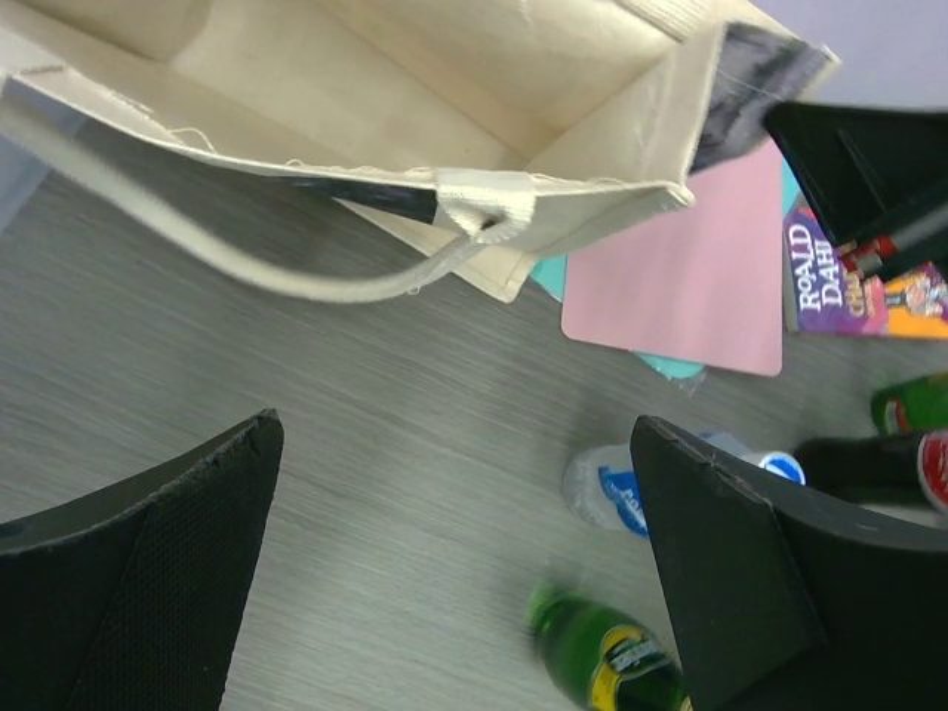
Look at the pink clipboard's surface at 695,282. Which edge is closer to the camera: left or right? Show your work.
Normal (right, down, forward): (0.20, -0.22, -0.96)
Result: Left
